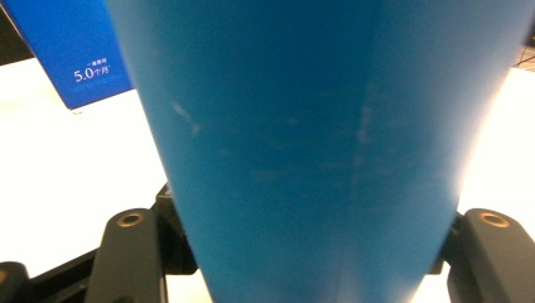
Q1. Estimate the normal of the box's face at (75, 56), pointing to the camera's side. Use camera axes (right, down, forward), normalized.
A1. [0.62, 0.48, -0.62]

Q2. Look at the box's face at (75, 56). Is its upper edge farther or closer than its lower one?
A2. Closer

